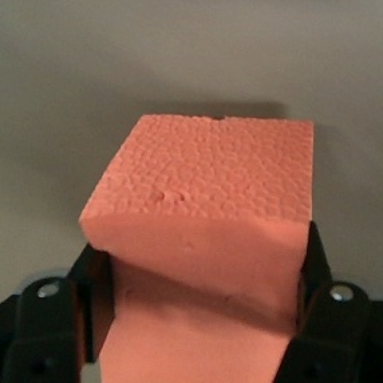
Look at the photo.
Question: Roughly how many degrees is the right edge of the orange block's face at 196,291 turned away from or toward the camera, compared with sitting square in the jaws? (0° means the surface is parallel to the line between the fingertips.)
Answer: Toward by 4 degrees.

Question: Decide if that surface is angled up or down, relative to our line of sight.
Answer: Down.

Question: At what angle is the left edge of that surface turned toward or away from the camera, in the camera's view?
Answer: Away by 11 degrees.

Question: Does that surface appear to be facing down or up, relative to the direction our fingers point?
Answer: Down.

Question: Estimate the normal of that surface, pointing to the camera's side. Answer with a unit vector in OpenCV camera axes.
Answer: [-0.15, 0.55, -0.82]

